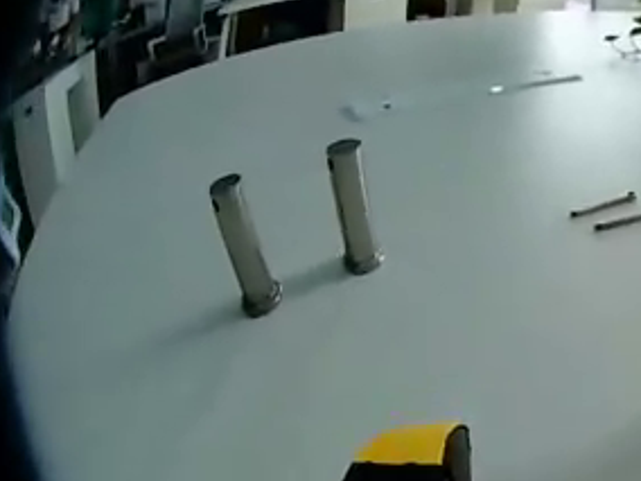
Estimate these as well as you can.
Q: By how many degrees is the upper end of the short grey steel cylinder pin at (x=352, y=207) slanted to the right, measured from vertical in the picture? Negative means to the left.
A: -11
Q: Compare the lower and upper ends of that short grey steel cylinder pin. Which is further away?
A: the lower end
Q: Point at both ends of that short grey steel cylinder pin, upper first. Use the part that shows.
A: (x=341, y=139) and (x=366, y=273)
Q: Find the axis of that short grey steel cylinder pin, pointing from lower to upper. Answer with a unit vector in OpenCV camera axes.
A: [-0.25, -0.84, -0.49]
